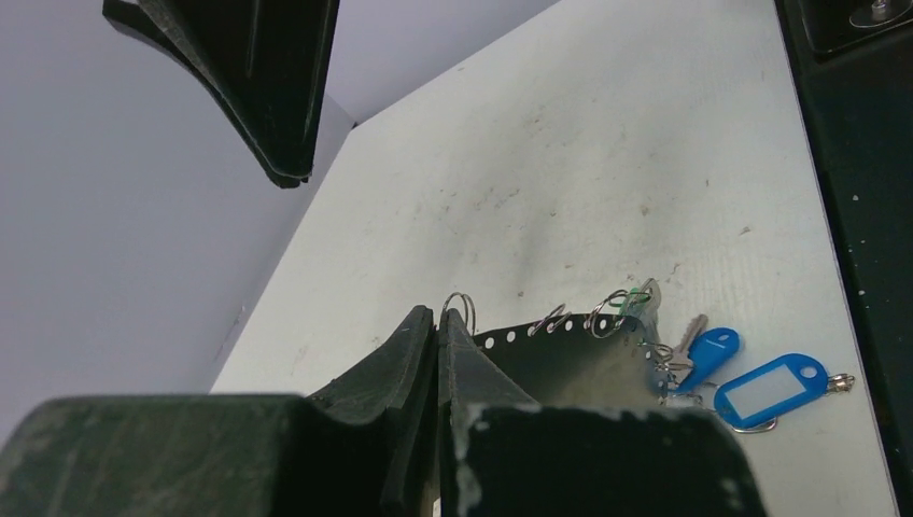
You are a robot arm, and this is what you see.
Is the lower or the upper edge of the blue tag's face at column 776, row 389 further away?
Upper.

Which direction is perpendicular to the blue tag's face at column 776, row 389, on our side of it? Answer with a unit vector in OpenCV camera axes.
x=-0.66, y=-0.50, z=-0.56

